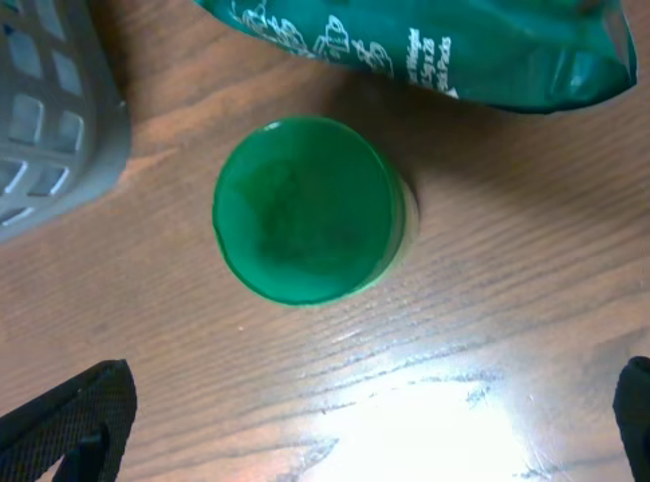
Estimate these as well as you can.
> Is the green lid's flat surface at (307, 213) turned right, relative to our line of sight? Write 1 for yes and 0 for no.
0
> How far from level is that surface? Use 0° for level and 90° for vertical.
0 deg
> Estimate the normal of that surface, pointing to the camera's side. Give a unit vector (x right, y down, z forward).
x=-0.31, y=0.01, z=-0.95
